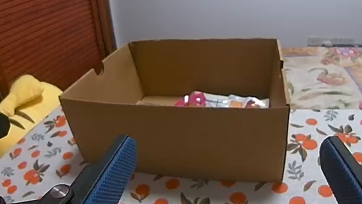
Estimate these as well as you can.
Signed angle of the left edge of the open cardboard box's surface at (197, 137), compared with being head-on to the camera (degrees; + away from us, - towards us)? 16
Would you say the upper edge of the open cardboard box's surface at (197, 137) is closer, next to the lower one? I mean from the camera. yes
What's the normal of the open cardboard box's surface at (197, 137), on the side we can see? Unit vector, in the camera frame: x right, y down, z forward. [-0.26, 0.56, -0.79]
